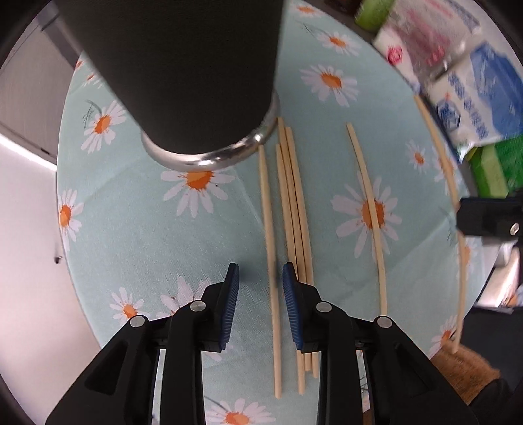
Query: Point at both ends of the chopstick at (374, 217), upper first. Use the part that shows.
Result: (348, 122) and (383, 315)
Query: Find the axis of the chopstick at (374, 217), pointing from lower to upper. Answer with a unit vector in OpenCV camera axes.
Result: (-0.14, -0.98, 0.16)
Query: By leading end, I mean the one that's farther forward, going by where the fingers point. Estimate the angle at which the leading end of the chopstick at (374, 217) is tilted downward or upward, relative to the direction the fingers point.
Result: up by 67 degrees
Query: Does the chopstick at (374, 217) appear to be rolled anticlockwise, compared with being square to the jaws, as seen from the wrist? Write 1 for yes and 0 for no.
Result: 1
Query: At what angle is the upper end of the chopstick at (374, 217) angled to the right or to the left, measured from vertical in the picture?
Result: left by 10 degrees
